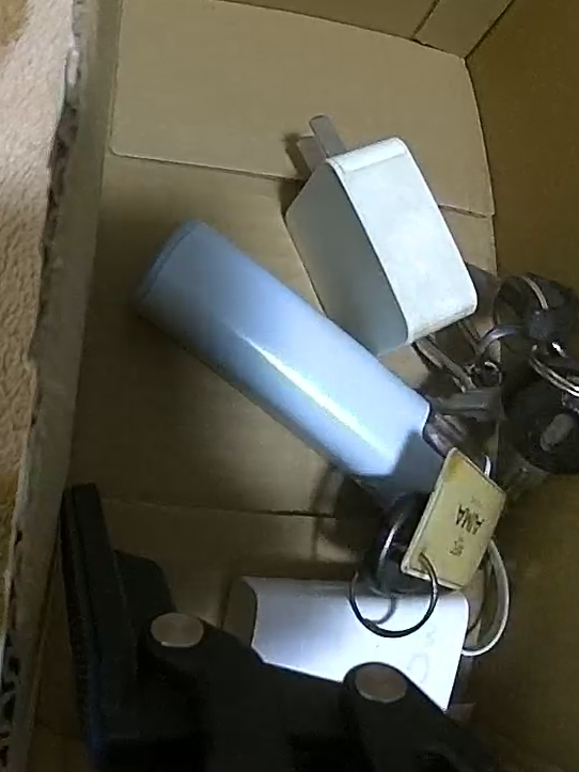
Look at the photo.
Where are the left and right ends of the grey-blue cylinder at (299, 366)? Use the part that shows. (160, 250) and (432, 488)
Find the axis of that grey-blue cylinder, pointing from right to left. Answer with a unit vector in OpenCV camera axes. (-0.75, -0.64, -0.18)
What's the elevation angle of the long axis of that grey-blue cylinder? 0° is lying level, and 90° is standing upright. 5°.
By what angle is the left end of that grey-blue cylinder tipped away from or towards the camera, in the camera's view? Towards the camera by 10°.
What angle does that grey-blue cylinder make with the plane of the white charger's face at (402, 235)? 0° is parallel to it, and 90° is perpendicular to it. 2°.
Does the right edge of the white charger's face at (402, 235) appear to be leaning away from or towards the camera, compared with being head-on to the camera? Away from the camera.
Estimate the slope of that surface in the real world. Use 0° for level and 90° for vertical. 8°.
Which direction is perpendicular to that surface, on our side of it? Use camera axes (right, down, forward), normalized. (0.24, -0.06, -0.97)
